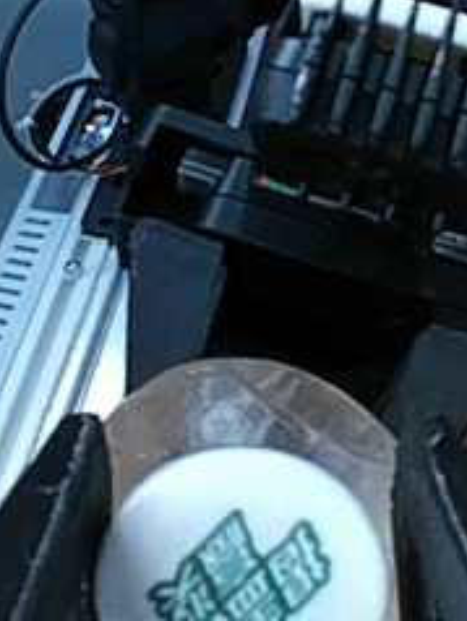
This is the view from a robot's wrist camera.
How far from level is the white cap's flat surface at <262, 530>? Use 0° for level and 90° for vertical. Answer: 11°
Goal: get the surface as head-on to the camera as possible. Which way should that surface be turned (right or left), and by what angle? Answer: Turn it right by 3°
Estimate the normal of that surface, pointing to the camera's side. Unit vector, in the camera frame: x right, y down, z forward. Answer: [-0.08, -0.35, -0.93]
